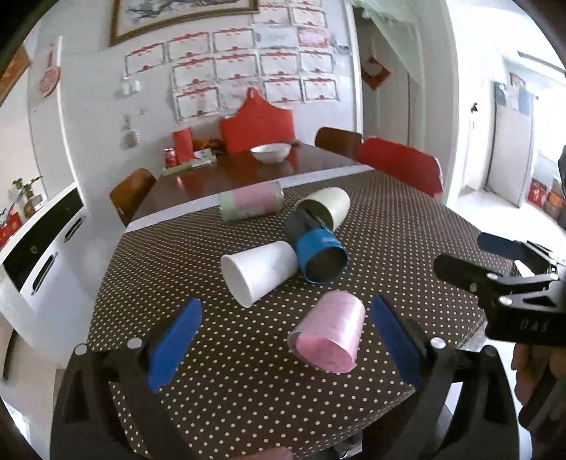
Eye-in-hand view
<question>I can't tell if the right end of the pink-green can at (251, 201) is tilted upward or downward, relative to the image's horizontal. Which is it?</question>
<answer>Upward.</answer>
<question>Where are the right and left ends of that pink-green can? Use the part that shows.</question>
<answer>(283, 195) and (219, 208)</answer>
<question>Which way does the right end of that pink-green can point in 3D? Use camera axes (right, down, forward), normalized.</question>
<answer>[0.97, -0.20, 0.15]</answer>
